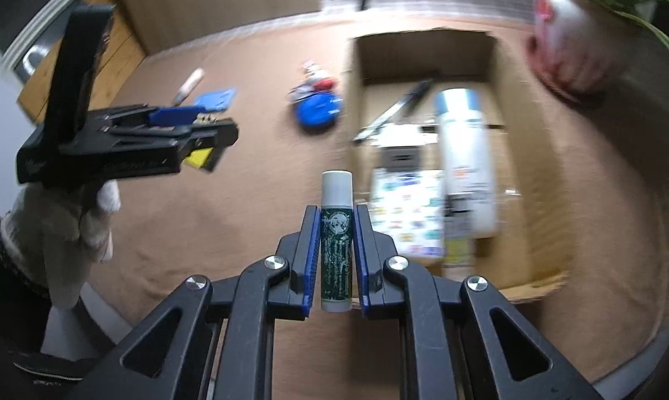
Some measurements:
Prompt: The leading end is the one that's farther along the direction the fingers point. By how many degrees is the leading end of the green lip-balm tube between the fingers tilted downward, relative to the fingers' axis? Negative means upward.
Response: -57

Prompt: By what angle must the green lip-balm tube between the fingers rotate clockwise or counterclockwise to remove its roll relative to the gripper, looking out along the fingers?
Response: turn it CW by 1 degree

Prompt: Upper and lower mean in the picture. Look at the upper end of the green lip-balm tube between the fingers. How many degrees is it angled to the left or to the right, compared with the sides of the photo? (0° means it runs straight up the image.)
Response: left by 1 degree

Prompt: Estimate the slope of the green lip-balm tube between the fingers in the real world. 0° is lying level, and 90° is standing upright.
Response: 15 degrees

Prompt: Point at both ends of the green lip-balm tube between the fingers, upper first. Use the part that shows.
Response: 336,170 and 337,312

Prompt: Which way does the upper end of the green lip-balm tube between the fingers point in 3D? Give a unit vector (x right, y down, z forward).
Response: x=-0.01, y=-0.99, z=0.12

